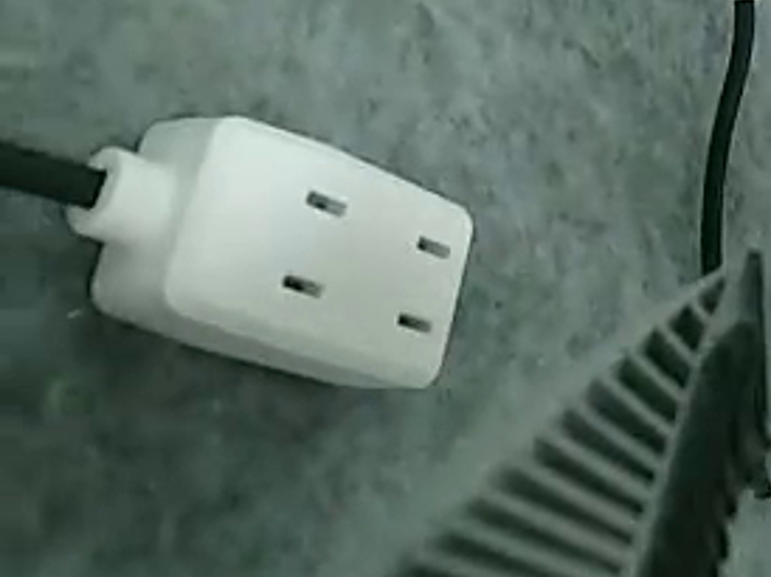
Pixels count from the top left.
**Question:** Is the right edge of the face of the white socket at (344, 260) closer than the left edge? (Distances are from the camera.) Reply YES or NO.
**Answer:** NO

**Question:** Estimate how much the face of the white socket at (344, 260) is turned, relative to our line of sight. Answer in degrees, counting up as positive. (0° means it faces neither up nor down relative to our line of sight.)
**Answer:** 5

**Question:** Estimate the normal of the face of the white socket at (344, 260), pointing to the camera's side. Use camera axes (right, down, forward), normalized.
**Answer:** (0.70, -0.06, -0.71)

